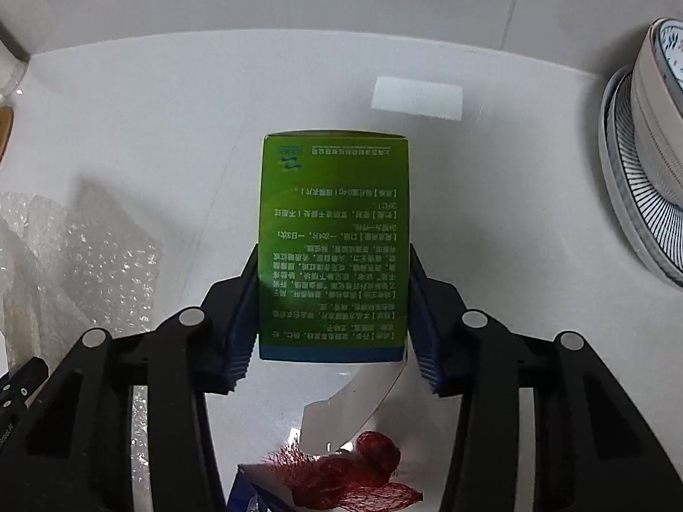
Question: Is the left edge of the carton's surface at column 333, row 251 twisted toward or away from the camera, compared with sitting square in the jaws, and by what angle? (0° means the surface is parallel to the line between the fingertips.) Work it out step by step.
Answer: Normal (right, down, forward): x=0.01, y=0.07, z=-1.00
Line between the fingertips: x=1.00, y=0.00, z=0.02
Result: 1 degree away.

